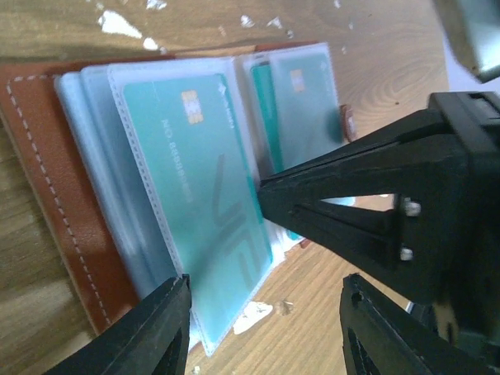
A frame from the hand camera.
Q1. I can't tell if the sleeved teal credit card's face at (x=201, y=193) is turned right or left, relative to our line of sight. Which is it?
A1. right

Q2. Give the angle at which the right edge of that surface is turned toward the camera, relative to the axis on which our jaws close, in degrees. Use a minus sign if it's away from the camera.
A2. -58

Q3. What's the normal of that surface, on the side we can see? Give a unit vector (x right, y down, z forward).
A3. [0.82, -0.07, -0.57]

